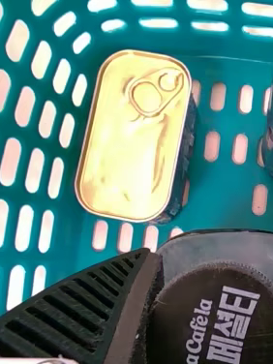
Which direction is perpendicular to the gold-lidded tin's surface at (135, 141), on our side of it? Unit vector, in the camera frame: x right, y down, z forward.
x=-0.31, y=-0.19, z=-0.93
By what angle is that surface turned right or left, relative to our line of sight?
19 deg left
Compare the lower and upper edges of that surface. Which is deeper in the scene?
The upper edge
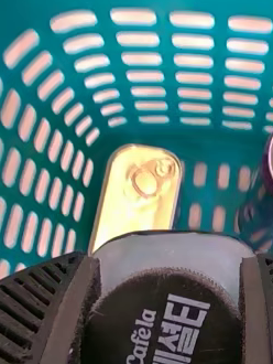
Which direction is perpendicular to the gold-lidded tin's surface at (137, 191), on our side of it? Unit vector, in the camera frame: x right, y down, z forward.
x=-0.16, y=-0.30, z=-0.94
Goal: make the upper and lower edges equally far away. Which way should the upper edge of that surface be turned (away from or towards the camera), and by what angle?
Turn it 17 deg towards the camera
